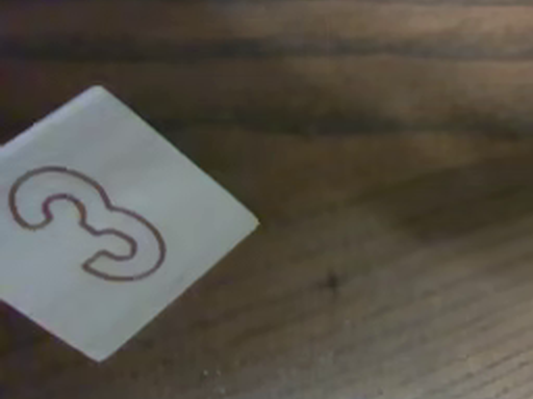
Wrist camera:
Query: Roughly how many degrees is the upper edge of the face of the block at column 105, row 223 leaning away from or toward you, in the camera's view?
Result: away from me by 6 degrees
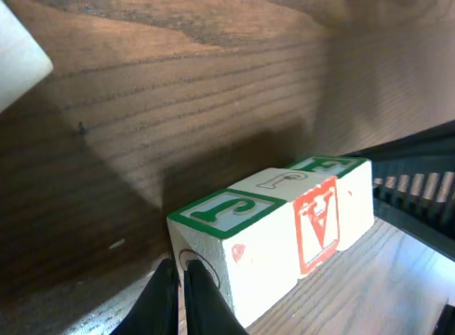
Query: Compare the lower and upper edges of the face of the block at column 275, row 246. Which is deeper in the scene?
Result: the lower edge
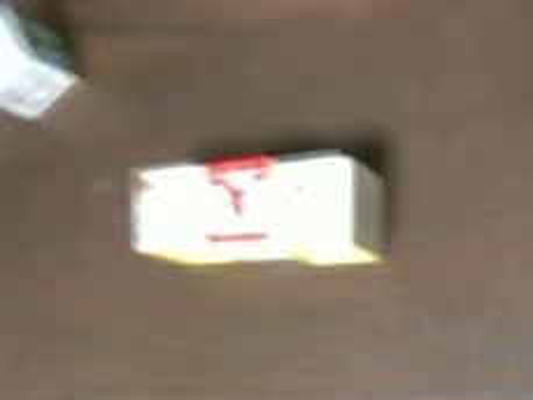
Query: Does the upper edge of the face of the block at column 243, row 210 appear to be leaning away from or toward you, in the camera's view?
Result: away from me
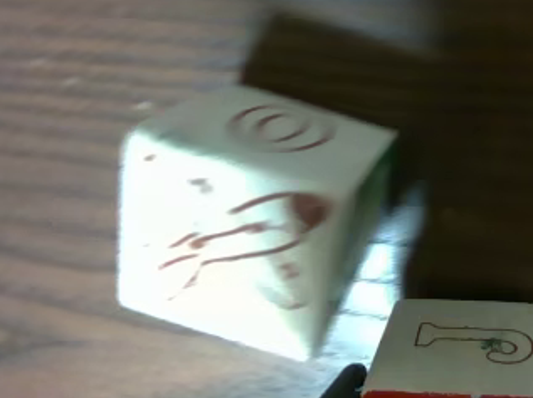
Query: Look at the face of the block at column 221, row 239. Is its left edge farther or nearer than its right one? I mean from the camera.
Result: farther
